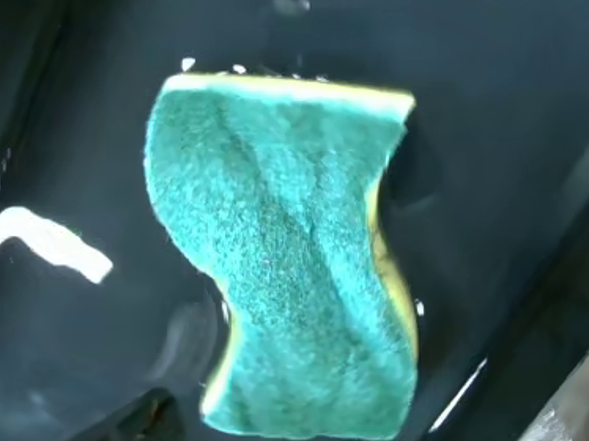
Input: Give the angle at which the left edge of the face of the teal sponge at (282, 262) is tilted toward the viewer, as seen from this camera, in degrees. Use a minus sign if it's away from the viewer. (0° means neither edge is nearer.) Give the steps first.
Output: Normal (right, down, forward): (-0.06, 0.32, -0.95)
Result: -5
